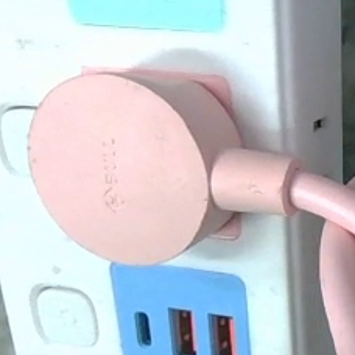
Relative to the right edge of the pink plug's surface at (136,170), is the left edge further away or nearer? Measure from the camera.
Further away
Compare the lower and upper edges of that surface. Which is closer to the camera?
Upper
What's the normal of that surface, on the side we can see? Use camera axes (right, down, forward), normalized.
[-0.51, 0.18, -0.84]
